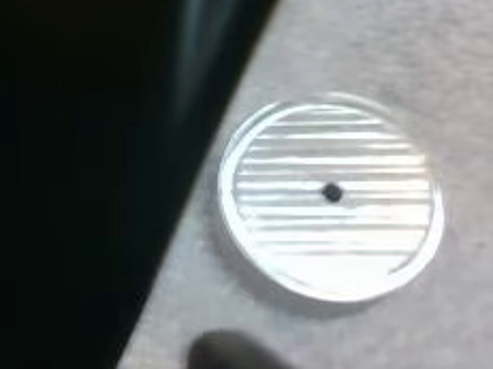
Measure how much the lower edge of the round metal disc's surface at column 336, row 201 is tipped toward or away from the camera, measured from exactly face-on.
toward the camera by 13°
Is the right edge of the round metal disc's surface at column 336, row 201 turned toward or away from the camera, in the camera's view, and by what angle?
away from the camera by 11°
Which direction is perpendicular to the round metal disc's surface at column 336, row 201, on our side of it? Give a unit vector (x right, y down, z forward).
[0.13, -0.24, -0.96]
